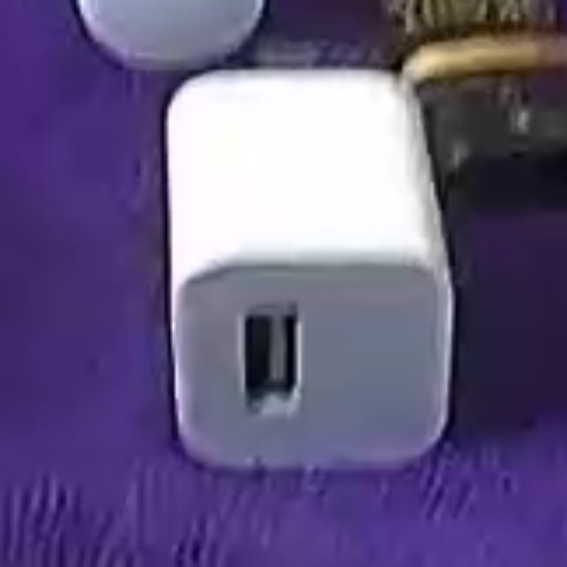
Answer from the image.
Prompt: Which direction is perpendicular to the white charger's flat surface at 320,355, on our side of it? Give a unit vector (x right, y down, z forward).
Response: x=0.05, y=0.62, z=-0.79

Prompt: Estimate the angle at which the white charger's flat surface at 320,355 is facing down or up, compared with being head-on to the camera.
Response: 40 deg down

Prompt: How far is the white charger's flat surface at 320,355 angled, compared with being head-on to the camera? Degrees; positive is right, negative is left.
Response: 4

